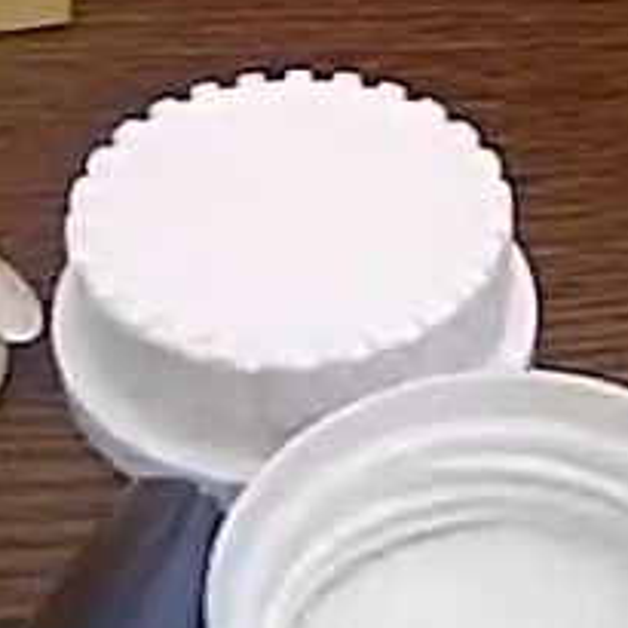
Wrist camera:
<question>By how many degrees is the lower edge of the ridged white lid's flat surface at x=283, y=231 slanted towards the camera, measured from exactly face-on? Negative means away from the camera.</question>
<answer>48</answer>
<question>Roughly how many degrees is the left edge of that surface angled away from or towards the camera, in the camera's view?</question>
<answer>away by 2 degrees</answer>
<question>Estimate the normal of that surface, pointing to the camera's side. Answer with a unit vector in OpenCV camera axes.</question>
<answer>(-0.01, -0.71, -0.70)</answer>
